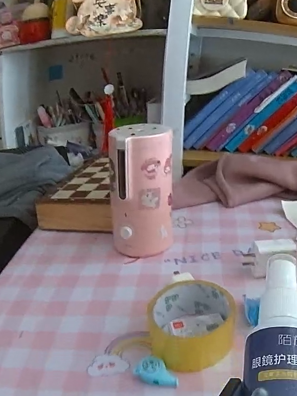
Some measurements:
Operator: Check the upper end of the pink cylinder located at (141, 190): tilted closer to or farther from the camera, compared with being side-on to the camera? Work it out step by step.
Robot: Ends: upper (144, 124); lower (141, 257)
Axis, lower to upper (right, down, forward): [0.00, -0.93, -0.38]
Result: Closer to the camera.
